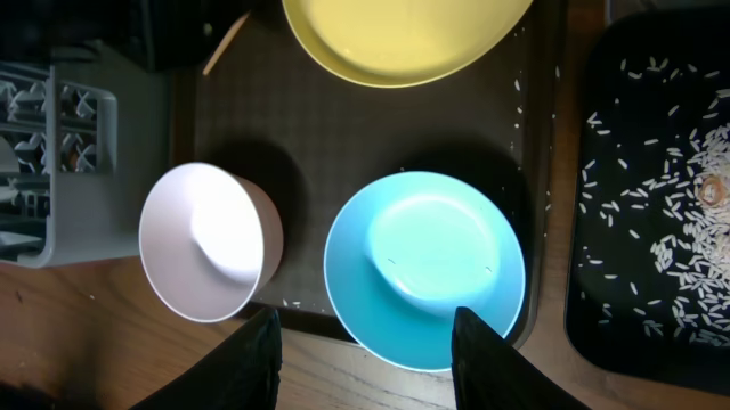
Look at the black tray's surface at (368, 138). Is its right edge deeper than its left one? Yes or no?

no

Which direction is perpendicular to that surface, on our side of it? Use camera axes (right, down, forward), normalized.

[-0.33, 0.05, -0.94]

